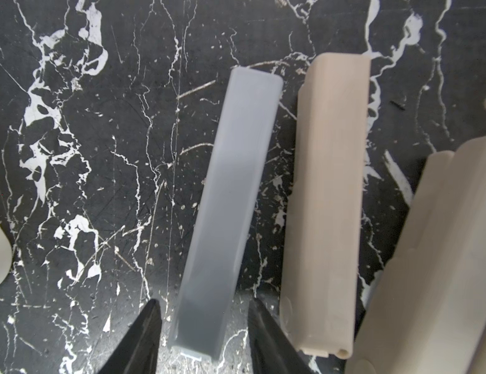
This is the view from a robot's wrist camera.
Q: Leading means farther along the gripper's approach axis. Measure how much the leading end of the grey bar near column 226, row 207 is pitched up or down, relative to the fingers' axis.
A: 60° up.
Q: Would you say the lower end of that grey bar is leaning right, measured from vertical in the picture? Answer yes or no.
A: No.
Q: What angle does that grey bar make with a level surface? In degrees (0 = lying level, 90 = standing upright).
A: 0°.
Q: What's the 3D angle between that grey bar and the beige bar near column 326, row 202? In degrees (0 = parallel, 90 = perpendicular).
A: 10°.
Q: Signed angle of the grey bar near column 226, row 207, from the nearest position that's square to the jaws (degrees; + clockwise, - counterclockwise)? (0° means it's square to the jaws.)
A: 17
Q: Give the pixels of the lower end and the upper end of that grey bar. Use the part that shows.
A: column 189, row 355 and column 260, row 70
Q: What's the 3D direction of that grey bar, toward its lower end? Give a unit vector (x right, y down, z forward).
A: [-0.25, 0.96, -0.11]
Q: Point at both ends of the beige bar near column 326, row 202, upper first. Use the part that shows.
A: column 339, row 50 and column 313, row 356
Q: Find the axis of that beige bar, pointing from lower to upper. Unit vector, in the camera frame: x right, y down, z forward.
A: [0.10, -0.99, 0.05]
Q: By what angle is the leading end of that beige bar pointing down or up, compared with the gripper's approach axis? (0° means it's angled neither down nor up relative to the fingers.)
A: 62° up.
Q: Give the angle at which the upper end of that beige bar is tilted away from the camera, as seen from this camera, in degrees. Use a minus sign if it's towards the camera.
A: 1
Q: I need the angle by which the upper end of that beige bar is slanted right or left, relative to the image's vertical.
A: 5° right.
